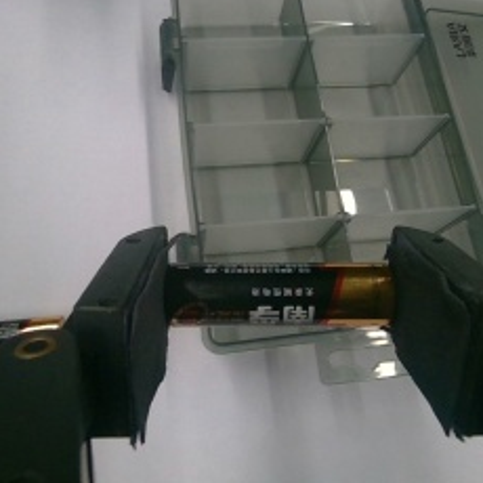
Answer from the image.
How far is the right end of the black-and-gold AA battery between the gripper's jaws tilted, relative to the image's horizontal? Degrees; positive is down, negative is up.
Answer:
0
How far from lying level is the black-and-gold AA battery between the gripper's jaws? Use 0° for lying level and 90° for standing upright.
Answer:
5 degrees
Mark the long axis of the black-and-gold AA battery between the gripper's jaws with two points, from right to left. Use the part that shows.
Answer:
(x=394, y=295) and (x=166, y=294)
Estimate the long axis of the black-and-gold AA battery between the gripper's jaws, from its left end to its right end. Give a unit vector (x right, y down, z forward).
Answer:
[1.00, 0.01, 0.01]
